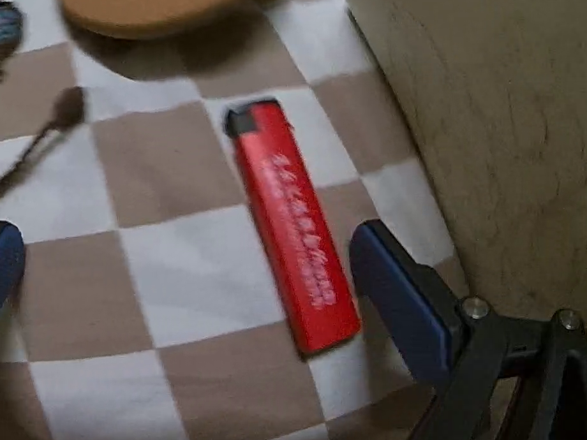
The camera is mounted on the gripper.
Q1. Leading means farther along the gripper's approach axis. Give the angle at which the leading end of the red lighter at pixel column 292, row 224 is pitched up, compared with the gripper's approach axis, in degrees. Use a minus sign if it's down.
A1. 47

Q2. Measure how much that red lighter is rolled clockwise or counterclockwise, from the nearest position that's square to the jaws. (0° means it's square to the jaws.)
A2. counterclockwise by 20°

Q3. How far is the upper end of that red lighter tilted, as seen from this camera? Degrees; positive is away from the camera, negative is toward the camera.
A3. 6

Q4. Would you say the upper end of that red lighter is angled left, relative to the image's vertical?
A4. yep

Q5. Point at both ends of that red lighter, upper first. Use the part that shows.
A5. column 247, row 102 and column 332, row 346

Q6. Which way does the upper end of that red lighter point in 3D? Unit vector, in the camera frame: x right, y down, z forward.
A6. (-0.34, -0.93, 0.11)

